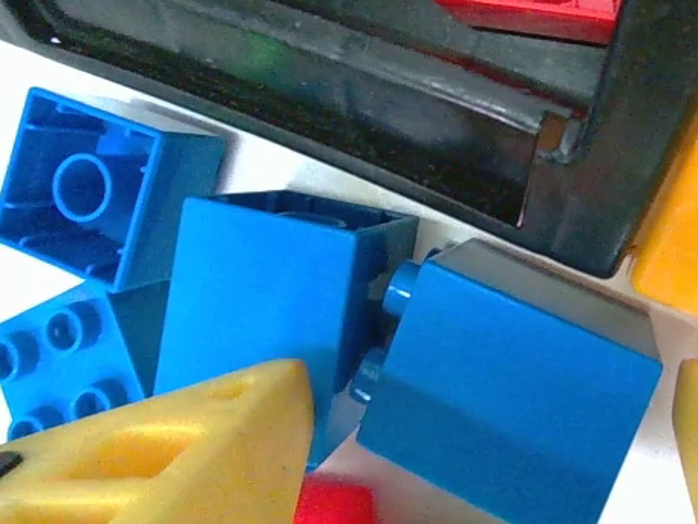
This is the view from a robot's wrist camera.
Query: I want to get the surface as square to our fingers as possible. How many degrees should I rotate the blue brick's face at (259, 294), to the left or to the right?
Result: turn it 13° to the right
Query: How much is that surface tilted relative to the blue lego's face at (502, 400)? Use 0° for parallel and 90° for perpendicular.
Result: 1°
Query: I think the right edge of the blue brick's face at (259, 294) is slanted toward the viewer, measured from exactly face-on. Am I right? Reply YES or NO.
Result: YES
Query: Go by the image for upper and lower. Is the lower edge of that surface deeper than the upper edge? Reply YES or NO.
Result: YES
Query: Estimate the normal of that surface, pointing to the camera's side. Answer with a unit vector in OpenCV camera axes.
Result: [-0.41, 0.17, -0.89]
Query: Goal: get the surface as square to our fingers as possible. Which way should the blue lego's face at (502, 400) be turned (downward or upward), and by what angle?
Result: turn it 26° downward
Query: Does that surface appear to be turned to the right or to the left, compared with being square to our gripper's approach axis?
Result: to the left
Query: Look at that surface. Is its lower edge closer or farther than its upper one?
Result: farther
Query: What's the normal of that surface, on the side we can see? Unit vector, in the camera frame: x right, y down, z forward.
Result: [-0.41, 0.15, -0.90]
